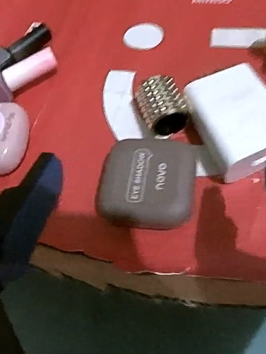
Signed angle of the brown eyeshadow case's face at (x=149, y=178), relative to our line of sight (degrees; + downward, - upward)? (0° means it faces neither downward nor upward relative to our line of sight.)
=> -23
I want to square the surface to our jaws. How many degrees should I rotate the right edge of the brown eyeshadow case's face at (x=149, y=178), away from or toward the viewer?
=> turn it away from the viewer by 9°
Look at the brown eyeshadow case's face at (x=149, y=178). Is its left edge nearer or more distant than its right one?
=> more distant
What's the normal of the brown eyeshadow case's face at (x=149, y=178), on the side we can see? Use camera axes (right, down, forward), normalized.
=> x=-0.22, y=-0.39, z=-0.89
